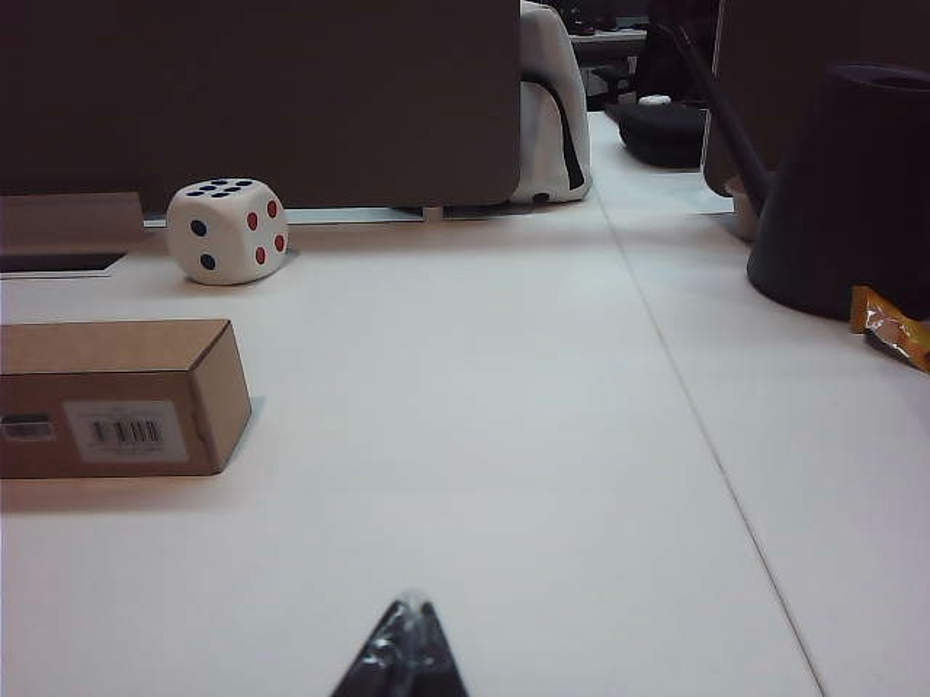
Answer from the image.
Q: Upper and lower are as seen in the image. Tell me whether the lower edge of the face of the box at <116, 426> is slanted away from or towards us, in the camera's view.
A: away from us
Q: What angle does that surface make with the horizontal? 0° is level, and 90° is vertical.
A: 87 deg
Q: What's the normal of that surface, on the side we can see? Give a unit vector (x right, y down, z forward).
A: [-0.03, 0.43, -0.90]
